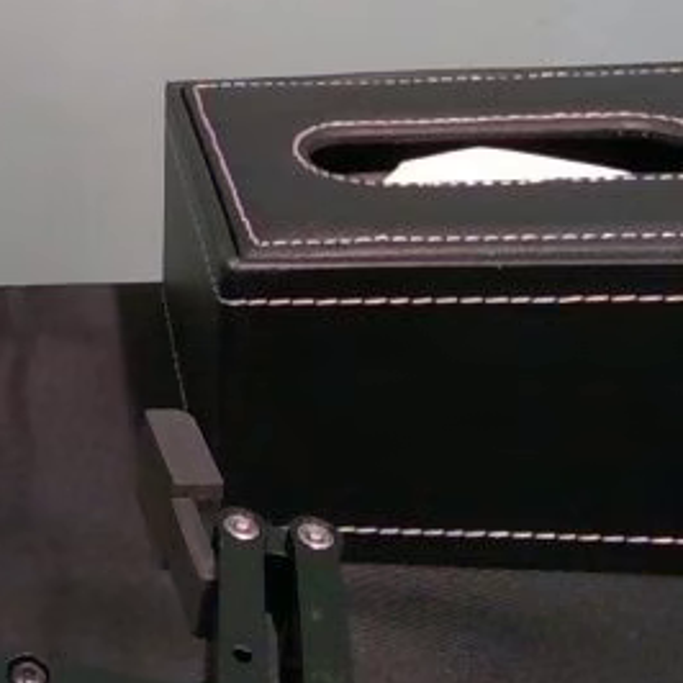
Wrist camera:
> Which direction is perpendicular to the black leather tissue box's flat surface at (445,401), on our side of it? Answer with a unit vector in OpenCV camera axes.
x=0.26, y=0.58, z=-0.77
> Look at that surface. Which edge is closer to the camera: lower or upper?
upper
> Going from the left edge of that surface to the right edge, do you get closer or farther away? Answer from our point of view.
farther away
